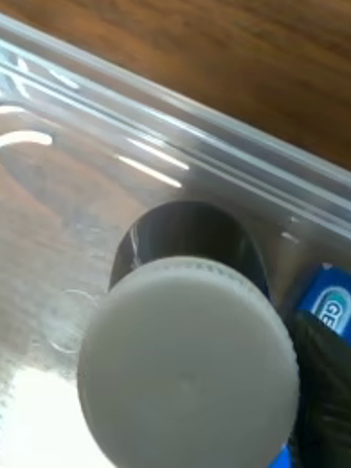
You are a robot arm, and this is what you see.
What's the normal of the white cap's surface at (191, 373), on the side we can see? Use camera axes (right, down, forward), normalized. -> [-0.10, 0.06, -0.99]
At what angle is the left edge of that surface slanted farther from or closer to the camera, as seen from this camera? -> Farther by 4°.
